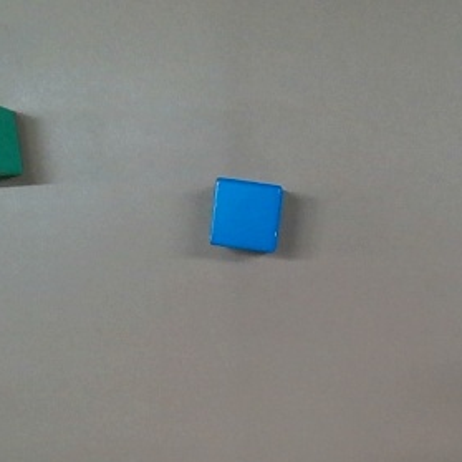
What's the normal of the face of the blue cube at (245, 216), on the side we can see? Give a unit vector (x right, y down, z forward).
[-0.12, 0.04, -0.99]

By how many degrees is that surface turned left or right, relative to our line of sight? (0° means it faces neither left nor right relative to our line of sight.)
Left by 5°.

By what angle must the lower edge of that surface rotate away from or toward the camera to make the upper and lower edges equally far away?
Turn it toward the camera by 1°.

